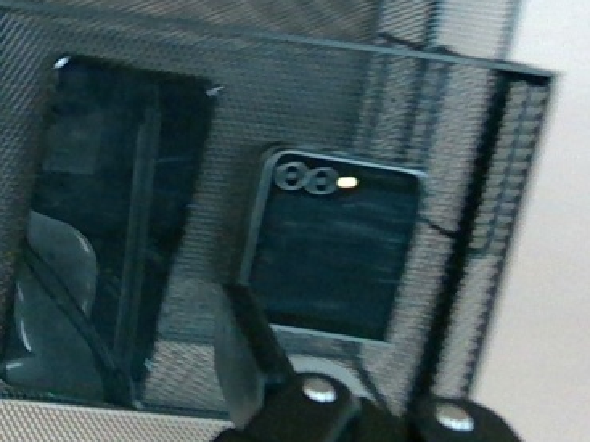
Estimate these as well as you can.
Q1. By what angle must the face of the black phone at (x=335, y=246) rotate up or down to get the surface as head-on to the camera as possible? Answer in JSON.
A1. {"turn": "up", "degrees": 27}

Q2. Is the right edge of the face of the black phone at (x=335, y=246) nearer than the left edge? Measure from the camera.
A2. no

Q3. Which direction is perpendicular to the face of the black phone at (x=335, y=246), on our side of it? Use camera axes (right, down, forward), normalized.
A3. (0.30, 0.39, -0.87)

